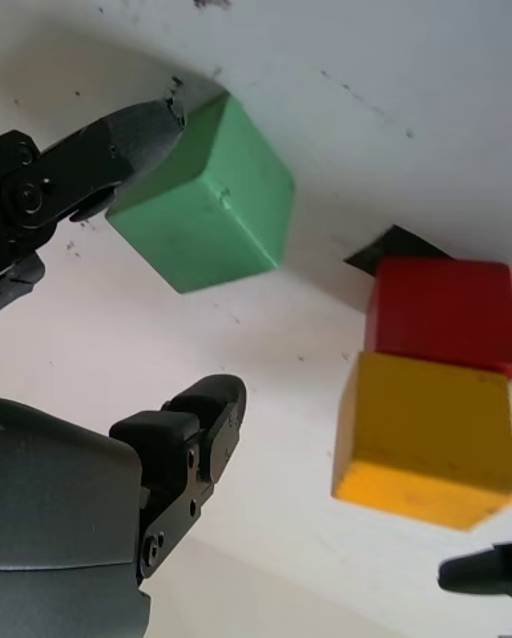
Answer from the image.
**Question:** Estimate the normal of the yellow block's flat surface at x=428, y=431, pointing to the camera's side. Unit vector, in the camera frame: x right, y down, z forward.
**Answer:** [0.04, -0.55, -0.83]

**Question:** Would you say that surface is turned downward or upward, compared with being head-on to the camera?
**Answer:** Upward

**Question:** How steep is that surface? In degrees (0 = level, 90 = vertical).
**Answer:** 88°

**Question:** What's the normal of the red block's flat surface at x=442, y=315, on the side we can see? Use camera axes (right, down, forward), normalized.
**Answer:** [-0.01, -0.57, -0.82]

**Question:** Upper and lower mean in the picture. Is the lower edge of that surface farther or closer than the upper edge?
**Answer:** Closer

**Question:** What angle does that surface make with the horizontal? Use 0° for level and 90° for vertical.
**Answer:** 89°

